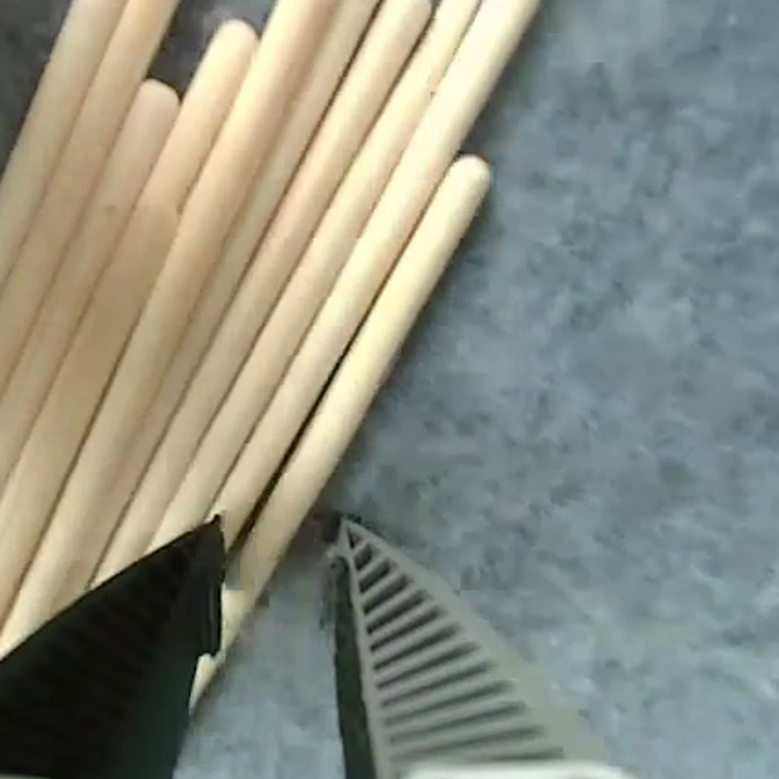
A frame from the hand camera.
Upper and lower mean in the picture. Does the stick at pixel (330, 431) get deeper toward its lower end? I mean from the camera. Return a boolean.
true

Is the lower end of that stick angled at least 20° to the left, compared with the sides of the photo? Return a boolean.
true

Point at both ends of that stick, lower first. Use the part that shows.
(185, 697) and (479, 160)

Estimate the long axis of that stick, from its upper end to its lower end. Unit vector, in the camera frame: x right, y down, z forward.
(-0.47, 0.83, 0.30)

